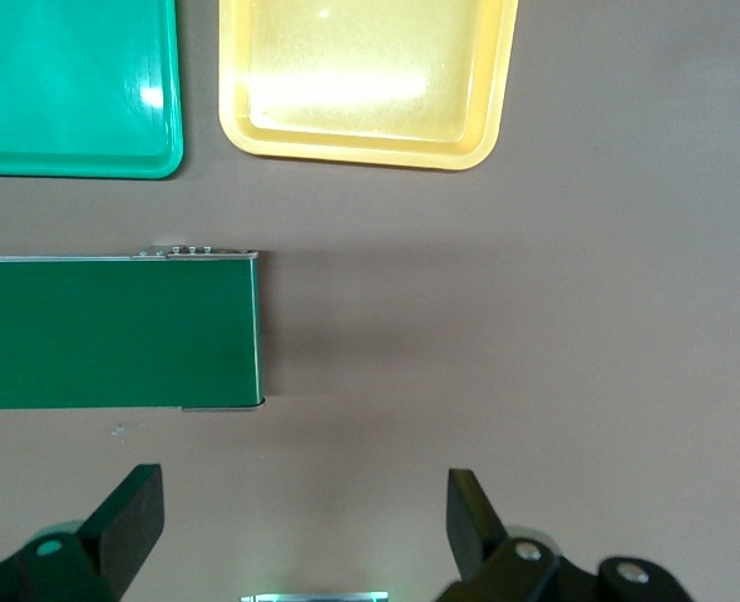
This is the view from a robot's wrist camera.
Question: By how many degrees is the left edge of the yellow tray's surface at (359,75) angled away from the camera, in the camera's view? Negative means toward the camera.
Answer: -3

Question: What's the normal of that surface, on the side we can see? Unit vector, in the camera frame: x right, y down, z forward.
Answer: [0.08, 0.28, -0.96]

